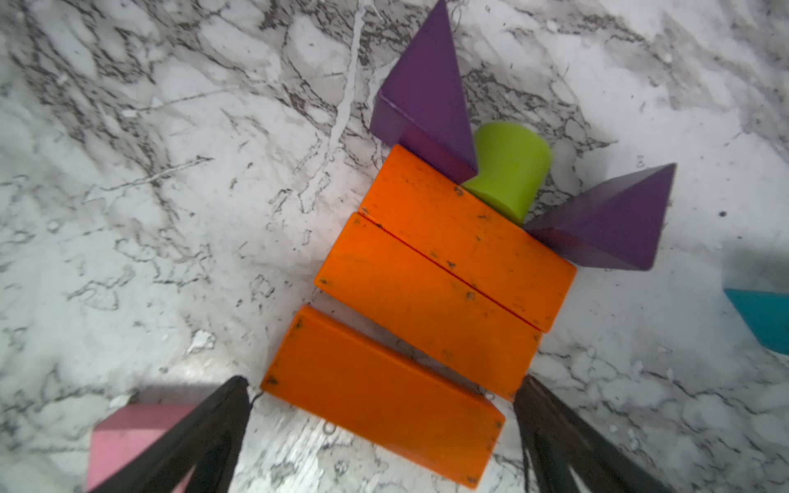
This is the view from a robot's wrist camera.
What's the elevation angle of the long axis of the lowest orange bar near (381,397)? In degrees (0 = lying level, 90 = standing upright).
0°
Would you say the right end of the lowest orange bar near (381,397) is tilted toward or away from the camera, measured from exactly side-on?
away
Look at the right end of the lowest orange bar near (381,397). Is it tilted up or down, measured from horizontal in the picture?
down
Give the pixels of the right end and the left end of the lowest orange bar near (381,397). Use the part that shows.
(497,460) and (281,342)
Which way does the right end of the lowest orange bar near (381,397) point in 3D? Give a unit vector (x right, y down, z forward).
x=0.86, y=0.50, z=0.14
